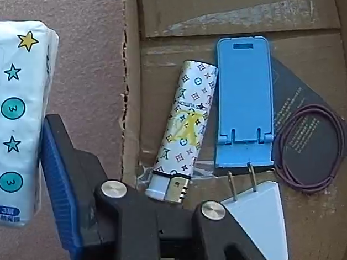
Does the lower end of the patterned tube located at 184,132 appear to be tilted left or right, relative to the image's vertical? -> left
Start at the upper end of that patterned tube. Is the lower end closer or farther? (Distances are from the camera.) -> closer
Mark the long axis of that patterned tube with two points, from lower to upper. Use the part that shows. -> 160,201 and 202,62
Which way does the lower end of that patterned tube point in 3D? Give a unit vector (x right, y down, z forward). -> x=-0.28, y=0.94, z=-0.20
